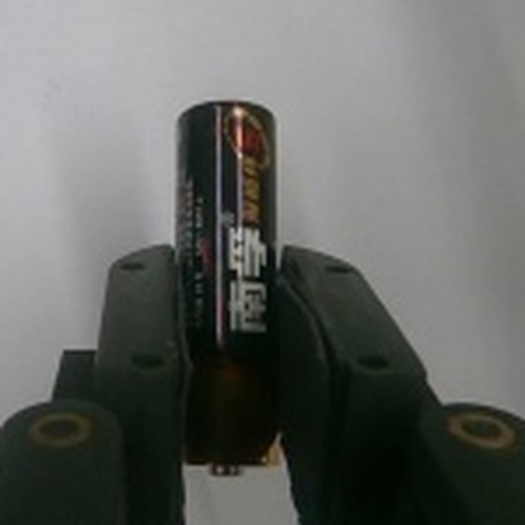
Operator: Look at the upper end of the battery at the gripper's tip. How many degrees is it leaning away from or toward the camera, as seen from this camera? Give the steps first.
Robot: Ends: upper 223,102; lower 238,474
Axis, lower to upper (right, down, forward): x=-0.04, y=-0.99, z=0.14
Result: Away from the camera by 7 deg.
